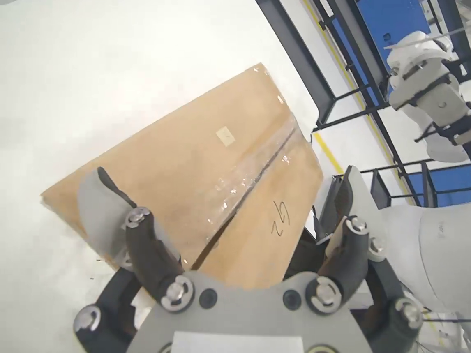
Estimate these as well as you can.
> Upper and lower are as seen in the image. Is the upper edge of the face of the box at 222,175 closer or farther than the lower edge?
Farther
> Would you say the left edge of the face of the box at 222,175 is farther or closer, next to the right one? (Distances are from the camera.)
Closer
